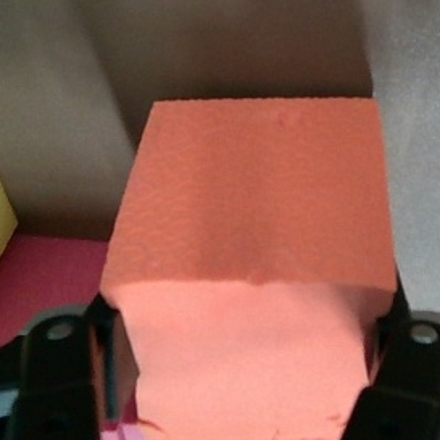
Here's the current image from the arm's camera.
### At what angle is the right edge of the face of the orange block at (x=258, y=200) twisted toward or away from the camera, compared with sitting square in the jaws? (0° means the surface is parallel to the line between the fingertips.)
0 degrees

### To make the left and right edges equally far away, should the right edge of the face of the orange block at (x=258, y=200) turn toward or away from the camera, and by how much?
turn it 5 degrees away from the camera

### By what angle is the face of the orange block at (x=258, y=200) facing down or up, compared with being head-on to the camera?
42 degrees up

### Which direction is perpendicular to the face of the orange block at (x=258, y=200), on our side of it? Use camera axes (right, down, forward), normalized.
(-0.10, -0.64, -0.76)

